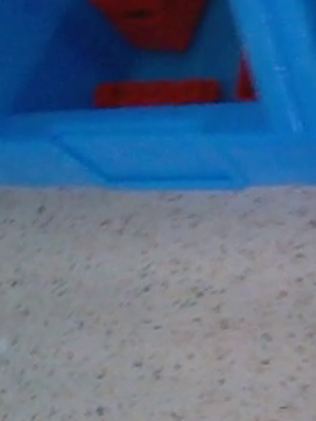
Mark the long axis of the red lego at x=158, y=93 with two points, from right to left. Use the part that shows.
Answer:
x=222, y=90 and x=92, y=96
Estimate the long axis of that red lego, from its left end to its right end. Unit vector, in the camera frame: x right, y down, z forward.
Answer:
x=0.72, y=-0.01, z=-0.69
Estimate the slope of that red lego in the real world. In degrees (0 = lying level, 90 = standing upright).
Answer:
2°
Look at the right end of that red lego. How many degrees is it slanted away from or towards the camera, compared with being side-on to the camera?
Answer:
towards the camera by 43°
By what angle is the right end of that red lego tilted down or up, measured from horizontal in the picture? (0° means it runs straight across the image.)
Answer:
up by 2°
